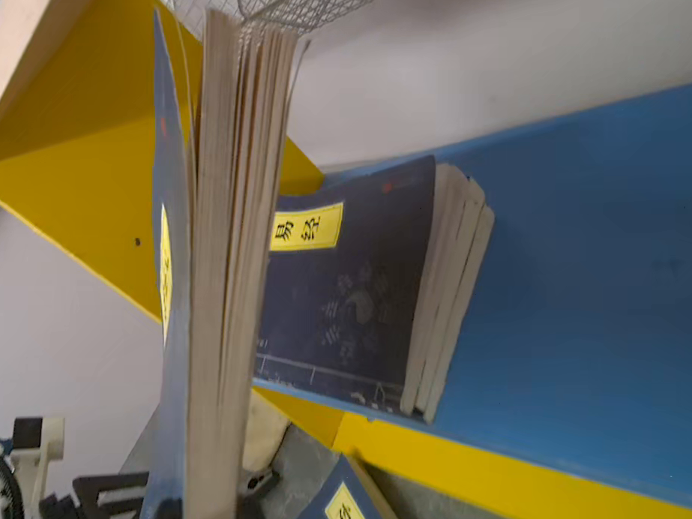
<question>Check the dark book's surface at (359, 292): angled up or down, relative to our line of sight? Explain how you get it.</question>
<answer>Normal (right, down, forward): (-0.67, -0.34, -0.66)
Result: up</answer>
